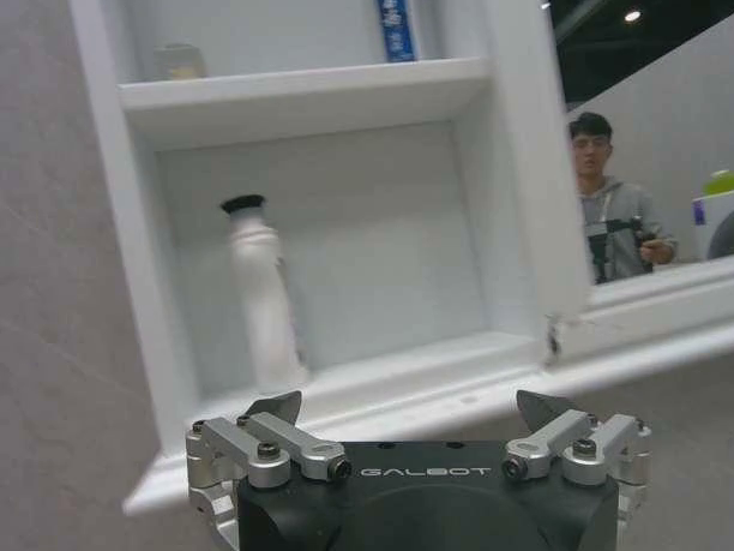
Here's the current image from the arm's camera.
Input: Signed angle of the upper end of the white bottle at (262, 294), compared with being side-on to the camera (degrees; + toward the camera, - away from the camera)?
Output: -4
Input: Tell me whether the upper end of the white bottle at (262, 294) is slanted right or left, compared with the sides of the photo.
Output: left
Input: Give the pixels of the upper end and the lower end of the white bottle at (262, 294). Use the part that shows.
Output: (243, 196) and (282, 391)
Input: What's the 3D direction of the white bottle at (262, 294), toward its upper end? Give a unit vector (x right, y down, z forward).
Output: (-0.20, -0.98, 0.06)
